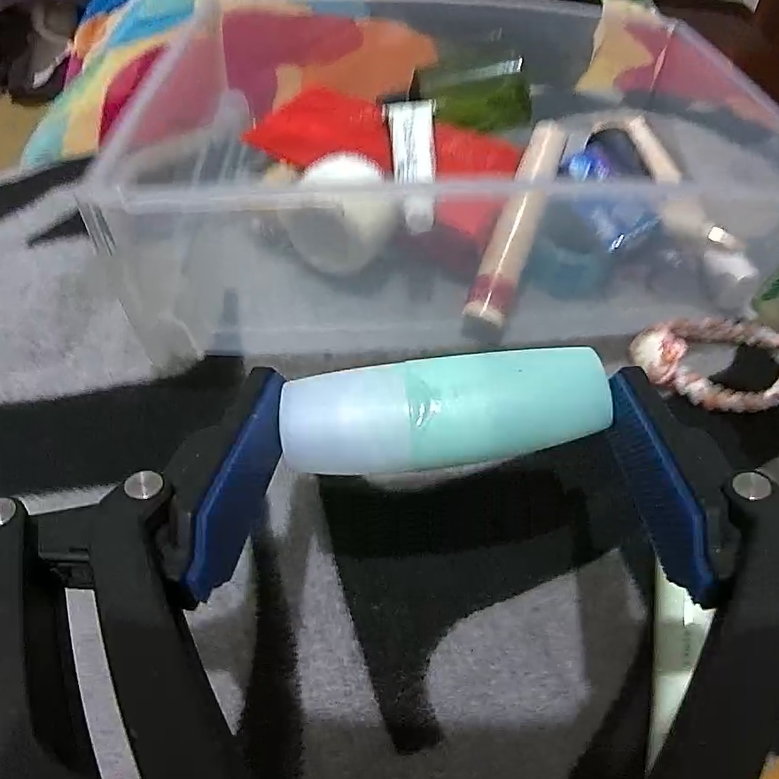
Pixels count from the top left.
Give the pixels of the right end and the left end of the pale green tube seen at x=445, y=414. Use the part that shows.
x=608, y=385 and x=280, y=432
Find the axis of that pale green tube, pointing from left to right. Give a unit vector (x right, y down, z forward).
(0.99, -0.12, 0.05)
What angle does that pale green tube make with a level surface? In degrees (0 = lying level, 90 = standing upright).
3°.
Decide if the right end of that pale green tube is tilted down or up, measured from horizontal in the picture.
Up.
